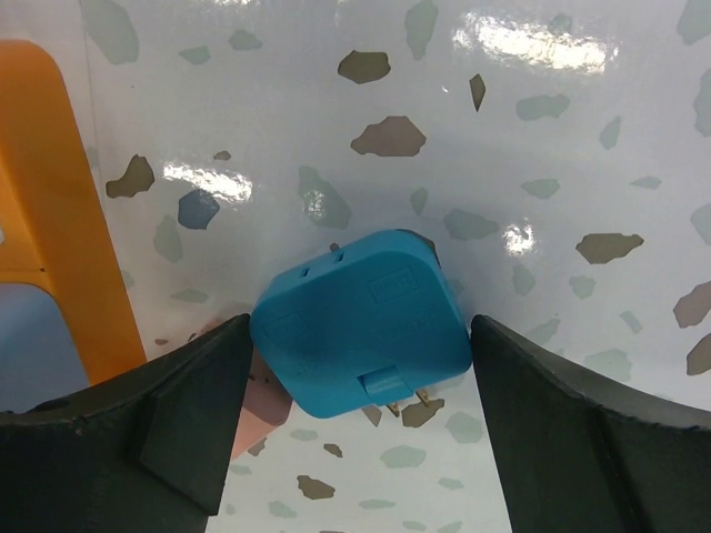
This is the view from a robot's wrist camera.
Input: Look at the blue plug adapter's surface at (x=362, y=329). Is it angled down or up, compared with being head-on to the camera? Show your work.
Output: Normal (right, down, forward): [-0.07, 0.45, -0.89]
Result: down
